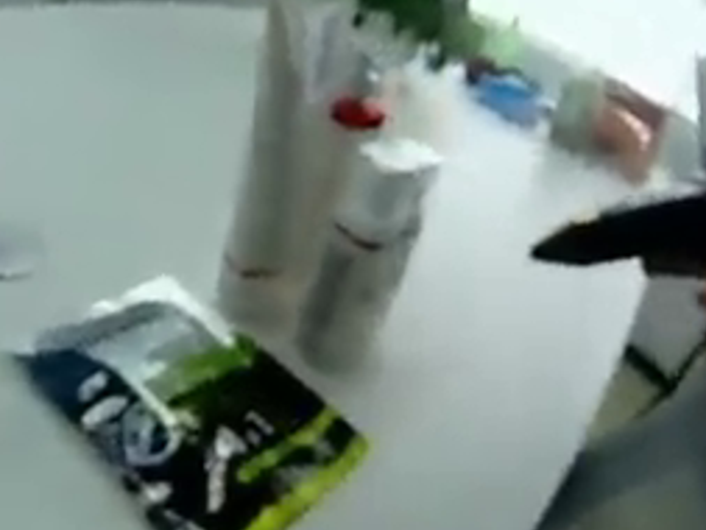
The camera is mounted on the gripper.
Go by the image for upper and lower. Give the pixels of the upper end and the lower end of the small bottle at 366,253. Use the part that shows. 408,137 and 317,367
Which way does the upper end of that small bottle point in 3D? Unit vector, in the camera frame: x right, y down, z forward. x=0.35, y=-0.85, z=-0.40
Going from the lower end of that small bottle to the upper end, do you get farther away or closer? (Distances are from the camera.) Closer.
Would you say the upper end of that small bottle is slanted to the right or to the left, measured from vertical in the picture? Right.
